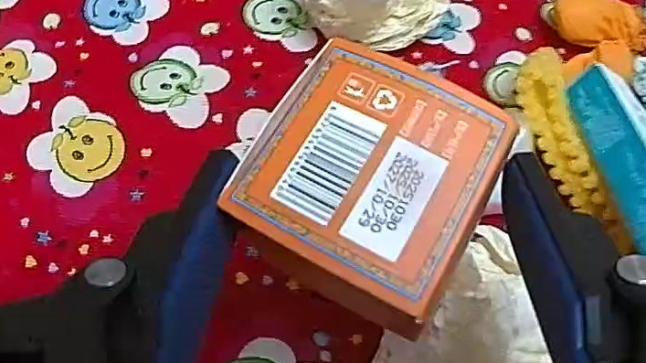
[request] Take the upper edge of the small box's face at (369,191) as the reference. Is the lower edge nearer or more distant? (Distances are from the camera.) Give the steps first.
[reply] Normal (right, down, forward): (-0.13, -0.36, -0.92)
Result: Nearer
